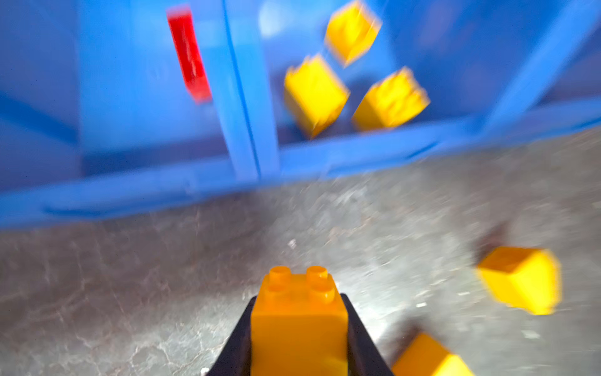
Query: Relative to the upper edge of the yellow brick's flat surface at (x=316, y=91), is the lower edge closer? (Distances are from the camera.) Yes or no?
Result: Yes.
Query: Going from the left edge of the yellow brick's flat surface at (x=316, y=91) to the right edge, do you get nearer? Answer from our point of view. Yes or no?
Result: No.
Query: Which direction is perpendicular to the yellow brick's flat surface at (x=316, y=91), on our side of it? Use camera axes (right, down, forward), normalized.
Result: x=0.09, y=-0.16, z=-0.98
